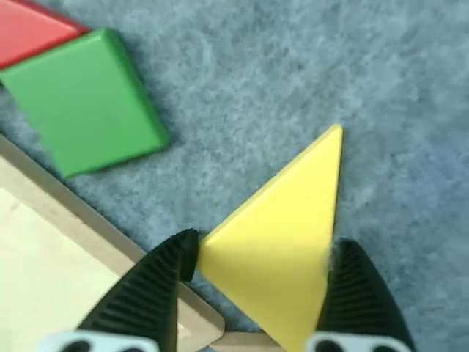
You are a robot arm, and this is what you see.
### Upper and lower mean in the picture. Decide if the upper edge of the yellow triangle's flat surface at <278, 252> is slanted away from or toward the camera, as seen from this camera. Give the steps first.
Normal (right, down, forward): x=-0.04, y=0.37, z=-0.93
Result: toward

